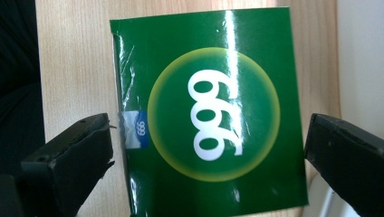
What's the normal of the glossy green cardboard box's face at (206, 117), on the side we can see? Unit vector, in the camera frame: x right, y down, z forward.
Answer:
(0.03, 0.00, -1.00)
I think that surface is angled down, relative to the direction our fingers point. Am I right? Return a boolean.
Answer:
False
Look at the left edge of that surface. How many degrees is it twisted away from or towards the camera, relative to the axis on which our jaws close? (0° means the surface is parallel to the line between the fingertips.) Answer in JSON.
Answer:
{"direction": "towards", "degrees": 2}
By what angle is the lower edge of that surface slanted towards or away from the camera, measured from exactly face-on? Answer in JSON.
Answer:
{"direction": "away", "degrees": 2}
